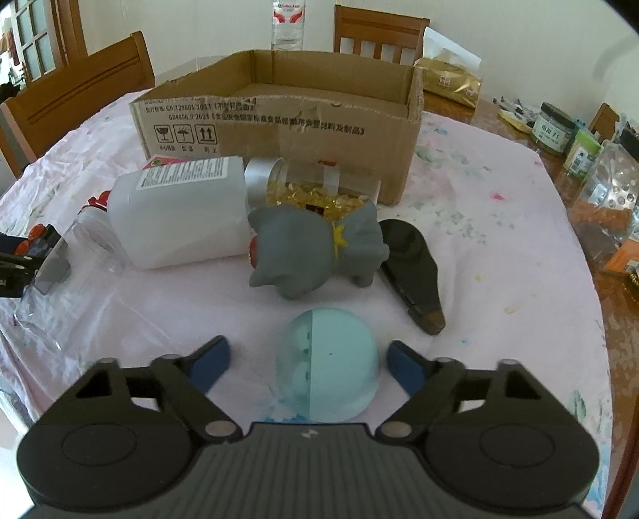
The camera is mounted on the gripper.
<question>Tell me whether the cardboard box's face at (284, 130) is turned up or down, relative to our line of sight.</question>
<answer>down</answer>
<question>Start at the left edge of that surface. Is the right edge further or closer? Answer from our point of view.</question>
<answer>closer</answer>
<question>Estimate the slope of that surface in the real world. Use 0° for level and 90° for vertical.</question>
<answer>88°</answer>
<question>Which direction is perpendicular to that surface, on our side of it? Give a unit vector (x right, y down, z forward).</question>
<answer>(-0.27, 0.72, -0.64)</answer>
